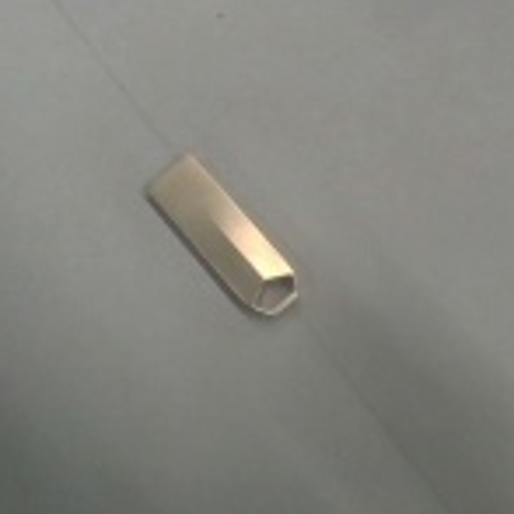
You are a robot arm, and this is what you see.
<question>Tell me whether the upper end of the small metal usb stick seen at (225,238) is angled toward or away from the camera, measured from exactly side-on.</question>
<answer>away</answer>
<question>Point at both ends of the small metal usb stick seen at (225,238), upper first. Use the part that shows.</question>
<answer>(164,168) and (286,308)</answer>
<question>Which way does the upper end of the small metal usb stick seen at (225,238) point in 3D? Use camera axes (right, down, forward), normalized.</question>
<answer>[-0.64, -0.73, 0.24]</answer>
